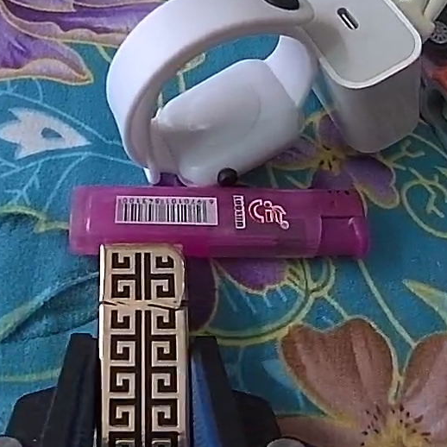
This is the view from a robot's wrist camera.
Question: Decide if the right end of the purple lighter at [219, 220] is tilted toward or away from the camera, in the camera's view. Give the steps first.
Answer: Ends: right [369, 228]; left [69, 213]
Axis, left to right (right, down, forward): [0.99, 0.05, 0.15]
Result: Away from the camera.

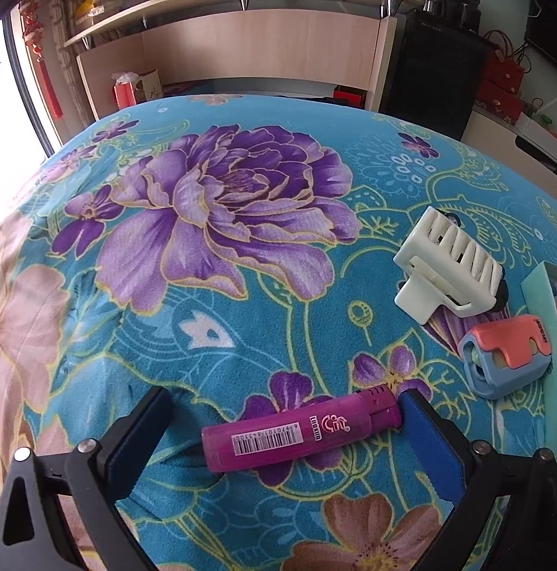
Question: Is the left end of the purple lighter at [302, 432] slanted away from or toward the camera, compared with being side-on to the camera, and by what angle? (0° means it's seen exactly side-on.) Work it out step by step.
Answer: Ends: left [204, 455]; right [397, 398]
Axis, right to left (right, down, forward): [-0.96, 0.21, -0.16]
Result: Toward the camera by 7°.

